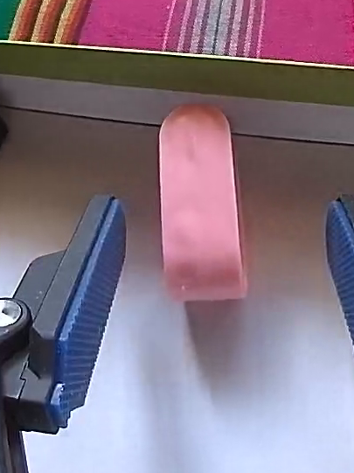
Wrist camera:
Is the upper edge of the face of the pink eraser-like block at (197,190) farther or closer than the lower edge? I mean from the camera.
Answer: Farther.
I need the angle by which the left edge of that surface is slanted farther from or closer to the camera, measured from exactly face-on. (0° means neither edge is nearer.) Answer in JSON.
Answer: {"direction": "farther", "degrees": 7}
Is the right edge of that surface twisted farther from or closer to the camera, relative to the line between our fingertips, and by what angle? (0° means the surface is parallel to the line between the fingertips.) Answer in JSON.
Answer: {"direction": "closer", "degrees": 5}
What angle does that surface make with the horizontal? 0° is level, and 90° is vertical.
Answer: 8 degrees.
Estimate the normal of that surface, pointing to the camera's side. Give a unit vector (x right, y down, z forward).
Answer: [-0.16, -0.20, -0.97]
